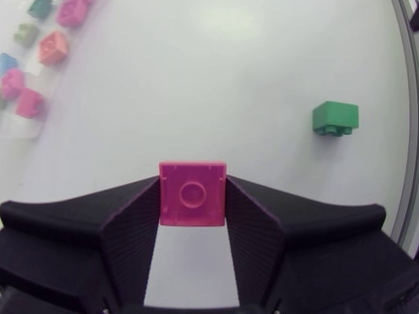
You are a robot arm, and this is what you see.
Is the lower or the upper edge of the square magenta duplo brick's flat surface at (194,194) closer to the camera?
upper
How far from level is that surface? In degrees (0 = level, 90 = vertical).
9 degrees
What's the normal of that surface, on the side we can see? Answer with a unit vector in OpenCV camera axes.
x=0.05, y=0.09, z=-0.99
